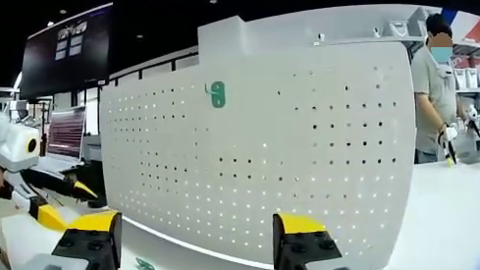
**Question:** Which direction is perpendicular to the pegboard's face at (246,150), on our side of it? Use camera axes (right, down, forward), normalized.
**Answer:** x=-0.38, y=0.07, z=-0.92

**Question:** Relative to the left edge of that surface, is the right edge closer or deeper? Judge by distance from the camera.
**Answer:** Closer

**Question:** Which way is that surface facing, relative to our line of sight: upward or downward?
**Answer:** Down

